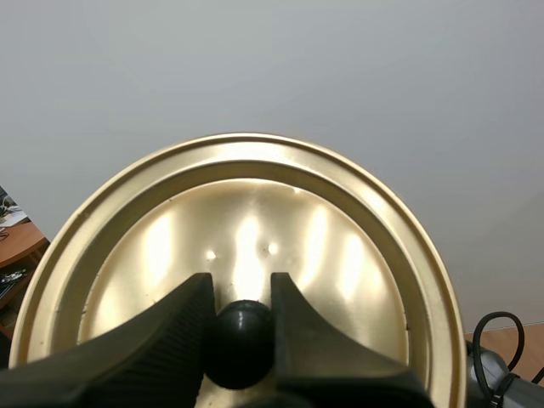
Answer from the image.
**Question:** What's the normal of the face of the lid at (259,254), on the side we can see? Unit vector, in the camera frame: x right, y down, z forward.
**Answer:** [-0.03, -0.30, -0.95]

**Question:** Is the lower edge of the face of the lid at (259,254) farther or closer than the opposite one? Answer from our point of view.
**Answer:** closer

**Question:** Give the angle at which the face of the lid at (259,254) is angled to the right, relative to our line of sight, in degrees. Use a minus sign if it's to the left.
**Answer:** -4

